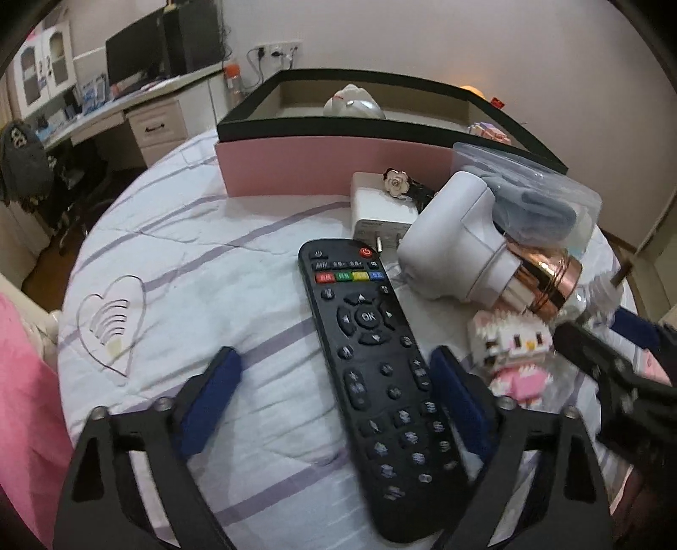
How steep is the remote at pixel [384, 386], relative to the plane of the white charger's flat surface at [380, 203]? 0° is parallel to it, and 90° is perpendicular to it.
5°
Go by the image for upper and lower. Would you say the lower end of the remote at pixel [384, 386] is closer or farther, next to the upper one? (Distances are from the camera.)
closer
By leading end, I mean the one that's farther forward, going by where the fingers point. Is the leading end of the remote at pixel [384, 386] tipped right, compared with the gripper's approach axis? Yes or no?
no
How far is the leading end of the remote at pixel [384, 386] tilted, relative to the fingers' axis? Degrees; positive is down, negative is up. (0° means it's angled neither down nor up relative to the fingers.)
-35
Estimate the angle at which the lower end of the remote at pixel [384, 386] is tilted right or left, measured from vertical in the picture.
21° right
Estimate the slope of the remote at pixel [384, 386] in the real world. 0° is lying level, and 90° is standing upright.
4°
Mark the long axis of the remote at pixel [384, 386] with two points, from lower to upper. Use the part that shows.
[439, 532] and [325, 235]
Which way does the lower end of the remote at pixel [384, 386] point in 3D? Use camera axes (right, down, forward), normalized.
x=0.29, y=0.74, z=-0.61
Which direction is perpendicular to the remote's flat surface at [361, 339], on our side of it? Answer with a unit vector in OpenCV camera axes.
x=0.11, y=-0.63, z=-0.77
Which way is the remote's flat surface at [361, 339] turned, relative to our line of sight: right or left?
right
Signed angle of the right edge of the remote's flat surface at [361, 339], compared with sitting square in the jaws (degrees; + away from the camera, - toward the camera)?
4
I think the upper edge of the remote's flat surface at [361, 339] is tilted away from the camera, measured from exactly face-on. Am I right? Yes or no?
yes
